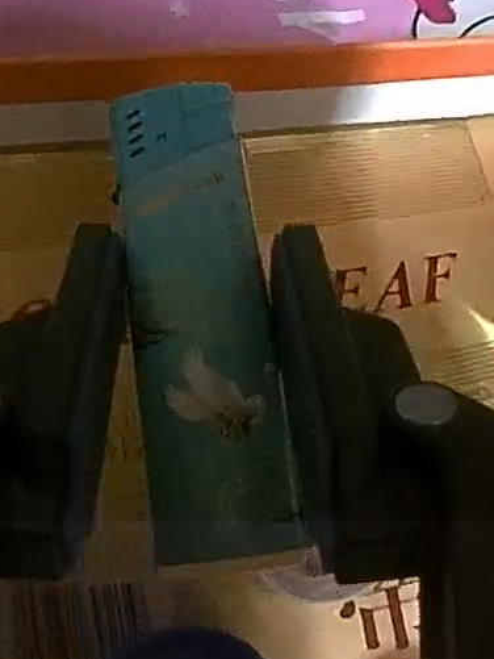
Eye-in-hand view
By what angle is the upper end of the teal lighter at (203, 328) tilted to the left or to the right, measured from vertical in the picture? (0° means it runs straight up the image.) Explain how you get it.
Ends: upper (176, 85); lower (232, 567)
Result: to the left by 7°
